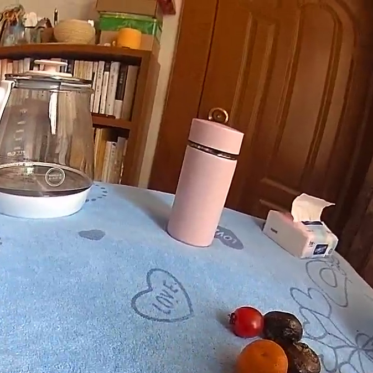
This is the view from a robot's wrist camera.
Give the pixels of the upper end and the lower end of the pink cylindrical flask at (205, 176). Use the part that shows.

(220, 108) and (187, 244)

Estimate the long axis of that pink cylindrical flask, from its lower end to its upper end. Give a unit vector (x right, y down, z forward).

x=0.24, y=-0.94, z=-0.24

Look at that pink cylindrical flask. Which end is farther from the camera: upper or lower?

Lower.

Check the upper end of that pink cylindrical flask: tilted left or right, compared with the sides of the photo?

Right.

